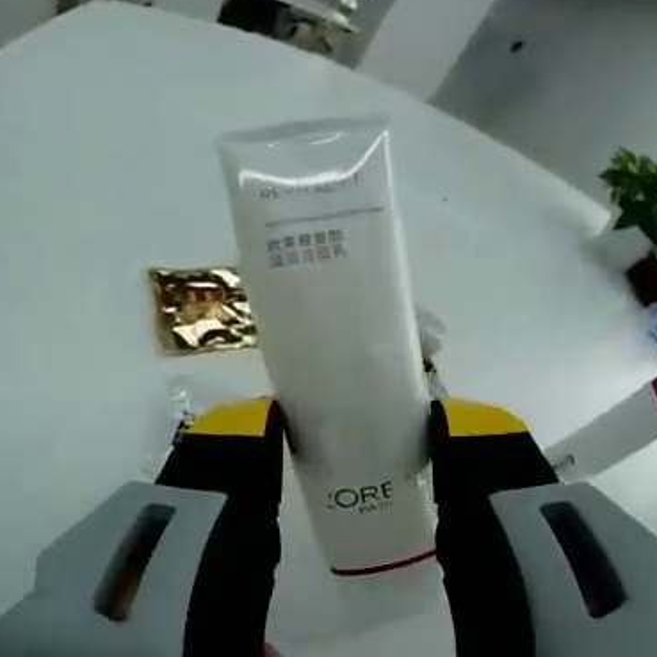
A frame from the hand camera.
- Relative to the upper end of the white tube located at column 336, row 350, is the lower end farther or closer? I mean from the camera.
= farther
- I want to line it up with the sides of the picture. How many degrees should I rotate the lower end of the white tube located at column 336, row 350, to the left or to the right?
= turn it 10° to the left
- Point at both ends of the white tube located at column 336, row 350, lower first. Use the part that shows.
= column 378, row 572 and column 301, row 122
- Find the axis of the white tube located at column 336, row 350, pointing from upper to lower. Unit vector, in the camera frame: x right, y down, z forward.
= x=0.16, y=0.96, z=0.22
